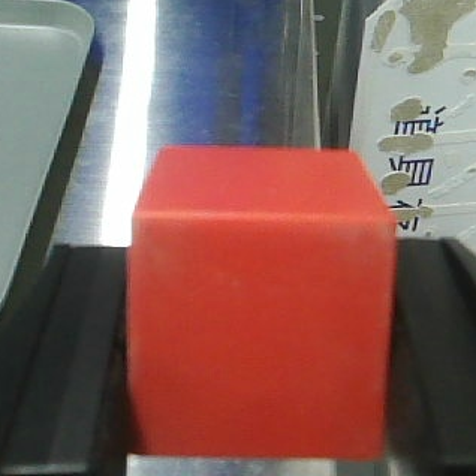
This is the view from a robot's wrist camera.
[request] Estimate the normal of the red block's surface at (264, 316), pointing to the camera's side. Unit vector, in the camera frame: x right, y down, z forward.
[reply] [0.04, 0.48, -0.88]
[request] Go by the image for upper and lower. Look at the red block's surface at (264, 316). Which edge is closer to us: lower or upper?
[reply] the upper edge
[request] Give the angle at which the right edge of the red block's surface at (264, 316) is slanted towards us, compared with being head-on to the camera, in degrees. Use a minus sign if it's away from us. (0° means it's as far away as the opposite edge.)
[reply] -5
